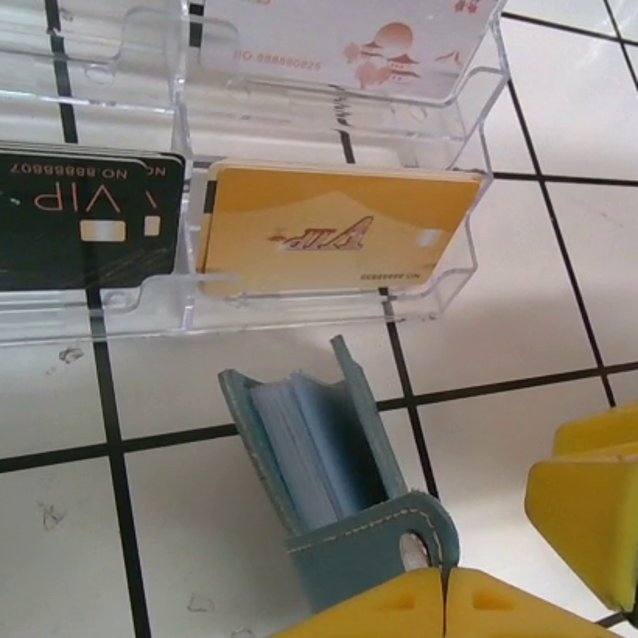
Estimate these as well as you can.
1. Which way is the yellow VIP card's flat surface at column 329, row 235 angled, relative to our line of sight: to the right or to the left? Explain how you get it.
Normal (right, down, forward): (0.26, 0.79, -0.55)
Result: Right
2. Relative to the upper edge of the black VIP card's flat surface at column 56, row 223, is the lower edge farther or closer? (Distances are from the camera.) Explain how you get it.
Normal (right, down, forward): (0.25, 0.83, -0.49)
Result: Farther
